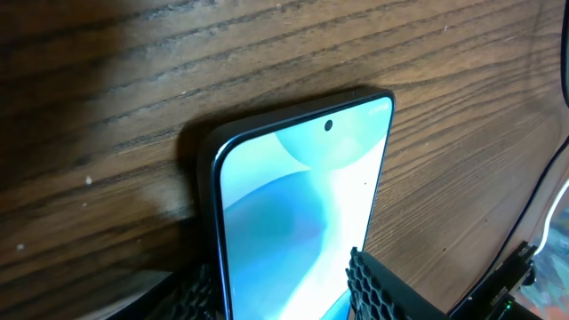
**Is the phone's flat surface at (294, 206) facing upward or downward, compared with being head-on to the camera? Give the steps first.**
Normal (right, down, forward): (0.59, 0.38, -0.71)
Result: down

